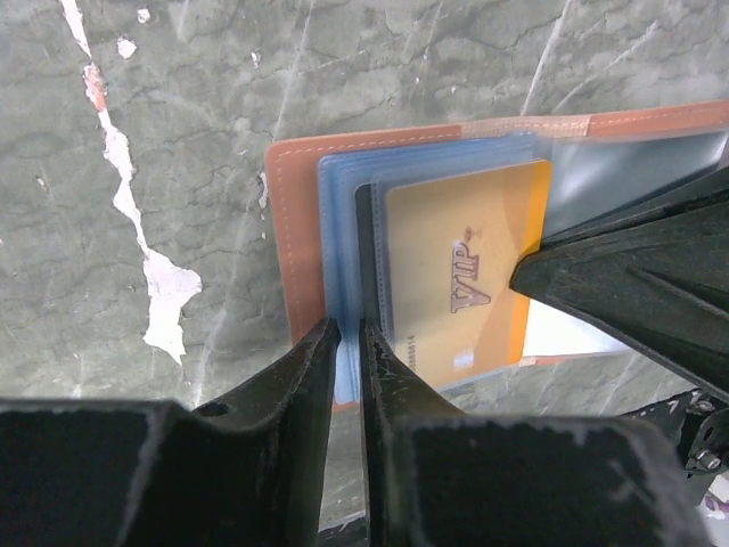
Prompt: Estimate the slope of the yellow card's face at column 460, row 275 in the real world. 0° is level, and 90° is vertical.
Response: 4 deg

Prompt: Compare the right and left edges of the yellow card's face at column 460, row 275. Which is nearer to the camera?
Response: the left edge

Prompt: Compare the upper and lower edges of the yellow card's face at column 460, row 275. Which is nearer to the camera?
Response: the upper edge

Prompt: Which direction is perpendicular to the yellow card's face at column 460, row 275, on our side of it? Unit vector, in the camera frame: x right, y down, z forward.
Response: x=0.29, y=0.45, z=-0.85

